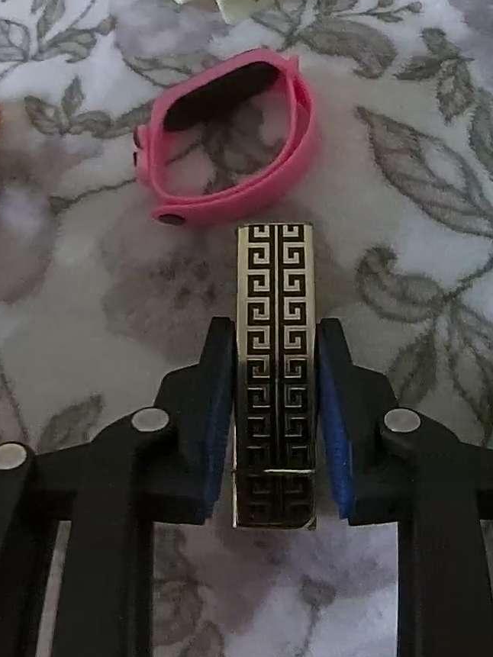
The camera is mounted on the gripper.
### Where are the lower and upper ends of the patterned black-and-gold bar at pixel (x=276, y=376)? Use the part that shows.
(x=274, y=527) and (x=278, y=223)

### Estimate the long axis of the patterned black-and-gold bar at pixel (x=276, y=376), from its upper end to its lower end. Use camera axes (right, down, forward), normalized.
[-0.03, 0.98, -0.18]

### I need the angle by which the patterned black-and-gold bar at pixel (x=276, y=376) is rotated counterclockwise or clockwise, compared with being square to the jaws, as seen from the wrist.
CW by 1°

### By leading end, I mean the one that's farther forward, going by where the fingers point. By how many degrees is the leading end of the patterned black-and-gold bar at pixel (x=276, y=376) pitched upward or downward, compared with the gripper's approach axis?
up by 50°

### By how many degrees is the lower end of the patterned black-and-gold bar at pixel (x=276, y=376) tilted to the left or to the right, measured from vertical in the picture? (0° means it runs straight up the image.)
left by 1°

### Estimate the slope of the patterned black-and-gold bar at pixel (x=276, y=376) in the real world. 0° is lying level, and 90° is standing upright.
1°

